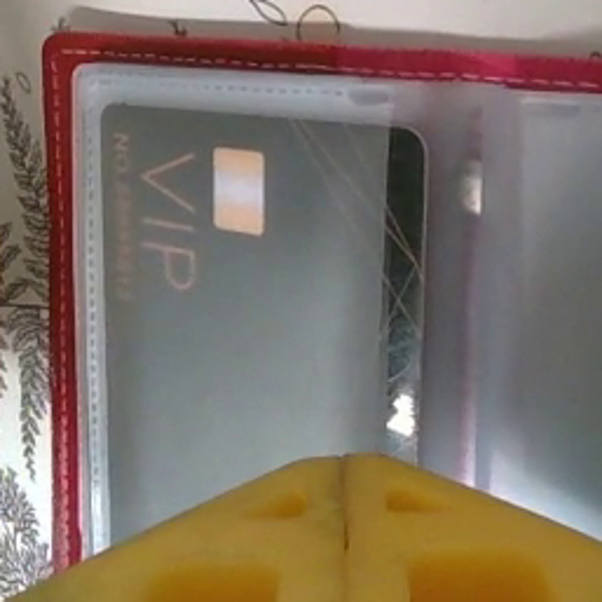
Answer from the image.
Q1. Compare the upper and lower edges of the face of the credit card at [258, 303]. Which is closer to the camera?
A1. The upper edge.

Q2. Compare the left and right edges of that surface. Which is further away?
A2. The left edge.

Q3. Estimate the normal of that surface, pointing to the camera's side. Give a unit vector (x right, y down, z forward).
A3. x=-0.60, y=0.23, z=-0.76

